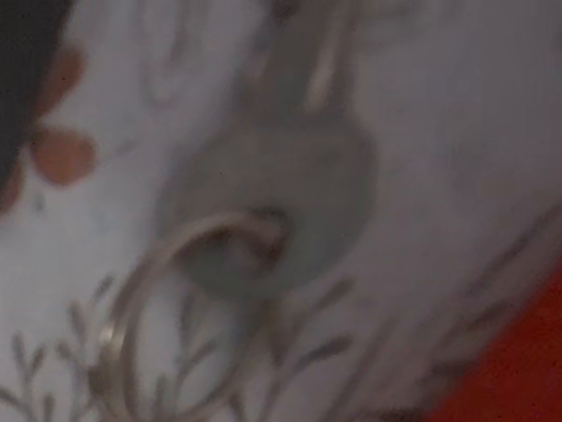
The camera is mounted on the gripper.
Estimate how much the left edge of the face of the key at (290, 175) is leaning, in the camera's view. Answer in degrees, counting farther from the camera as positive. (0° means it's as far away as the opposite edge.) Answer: -33
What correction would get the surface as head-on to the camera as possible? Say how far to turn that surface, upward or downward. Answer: turn it downward by 4°
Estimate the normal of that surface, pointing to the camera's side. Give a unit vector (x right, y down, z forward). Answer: (0.54, -0.03, -0.84)
